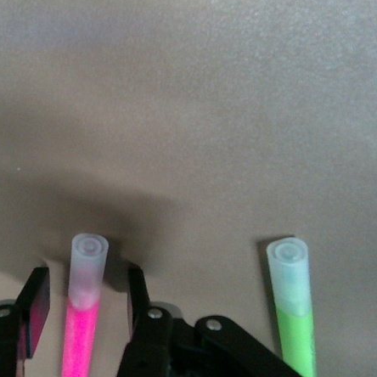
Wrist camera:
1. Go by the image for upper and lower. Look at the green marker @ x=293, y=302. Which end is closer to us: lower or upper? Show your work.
Ends: upper x=286, y=238; lower x=301, y=376
Axis, lower to upper (right, down, forward): [-0.21, -0.82, -0.53]
Result: upper
